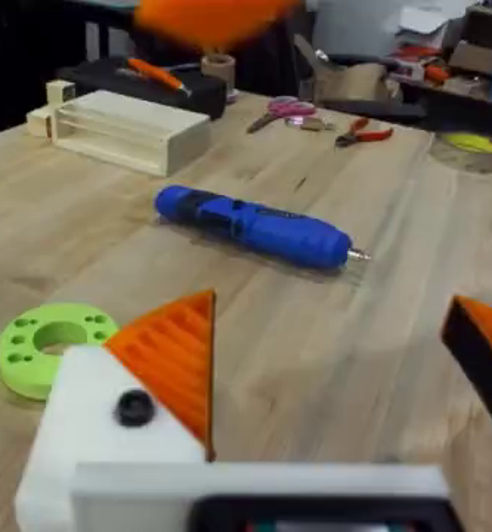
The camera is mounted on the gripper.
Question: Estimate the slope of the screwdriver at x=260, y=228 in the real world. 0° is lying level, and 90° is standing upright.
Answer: 2°.

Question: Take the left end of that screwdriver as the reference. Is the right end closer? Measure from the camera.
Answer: Yes.

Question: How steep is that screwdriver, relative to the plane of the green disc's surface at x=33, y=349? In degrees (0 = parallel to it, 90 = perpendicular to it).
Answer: 1°.

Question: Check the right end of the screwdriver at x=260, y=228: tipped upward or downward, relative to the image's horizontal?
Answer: Downward.

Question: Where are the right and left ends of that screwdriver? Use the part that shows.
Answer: x=369, y=260 and x=156, y=196

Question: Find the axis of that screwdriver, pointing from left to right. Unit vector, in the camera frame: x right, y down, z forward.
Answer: (0.90, 0.30, -0.33)

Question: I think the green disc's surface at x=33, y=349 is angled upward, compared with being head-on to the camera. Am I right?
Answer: Yes.

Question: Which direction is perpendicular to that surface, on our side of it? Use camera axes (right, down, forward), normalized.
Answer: (0.11, -0.84, -0.54)

